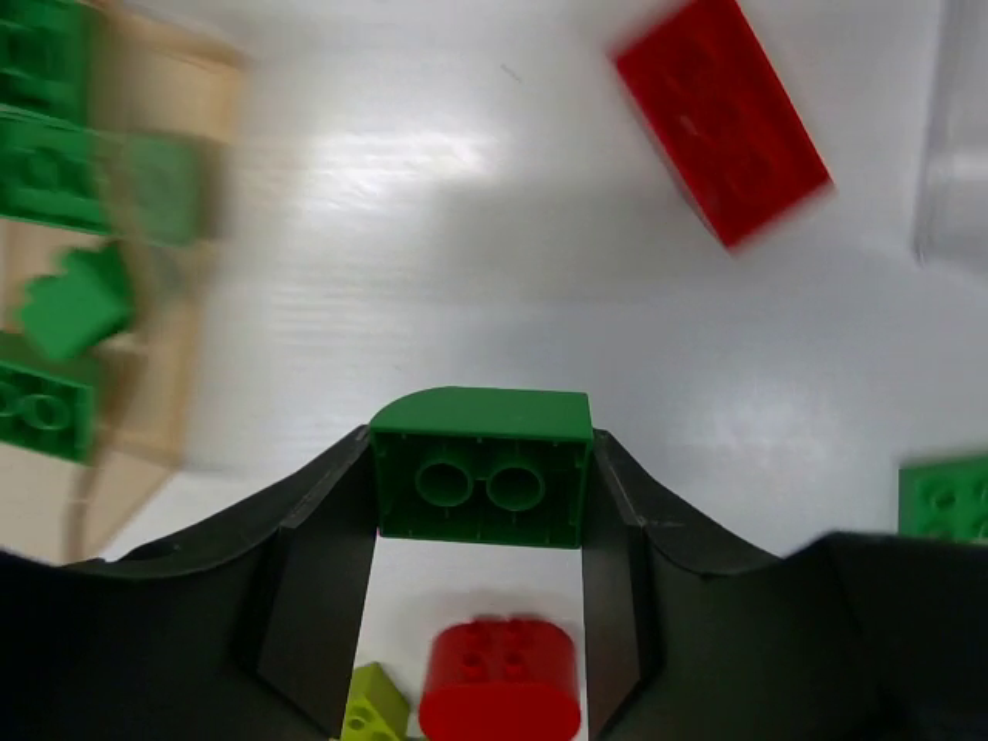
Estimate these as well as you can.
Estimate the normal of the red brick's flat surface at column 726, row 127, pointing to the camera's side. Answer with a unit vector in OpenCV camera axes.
[-0.08, 0.36, -0.93]
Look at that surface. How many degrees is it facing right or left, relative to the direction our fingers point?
left by 4°
